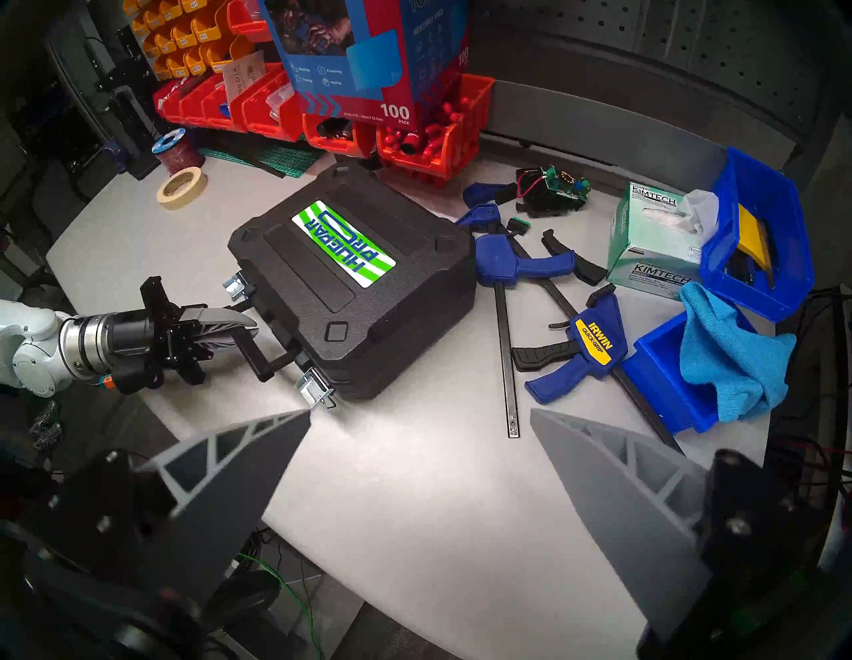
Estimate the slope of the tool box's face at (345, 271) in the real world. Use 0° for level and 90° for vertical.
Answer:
1 deg
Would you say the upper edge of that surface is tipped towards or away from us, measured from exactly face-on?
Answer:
away
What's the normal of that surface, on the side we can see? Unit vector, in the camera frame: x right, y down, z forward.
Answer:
(-0.09, -0.46, -0.88)
